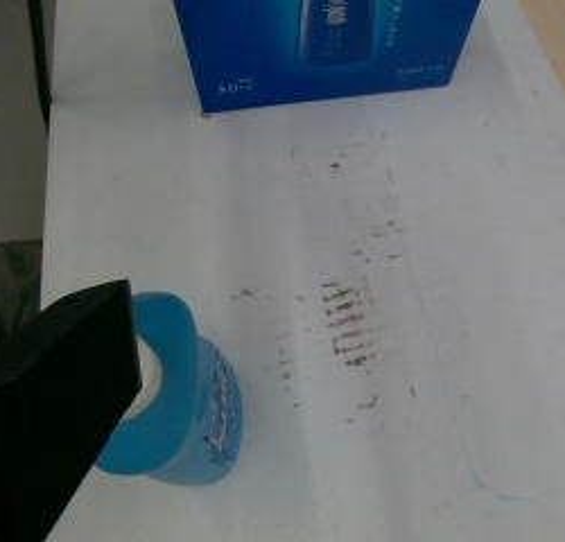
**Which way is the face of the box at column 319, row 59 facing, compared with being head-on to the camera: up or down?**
down

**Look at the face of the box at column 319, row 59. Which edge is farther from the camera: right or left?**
the right edge

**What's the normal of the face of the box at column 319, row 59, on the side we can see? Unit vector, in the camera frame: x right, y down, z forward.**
x=0.14, y=0.90, z=-0.40

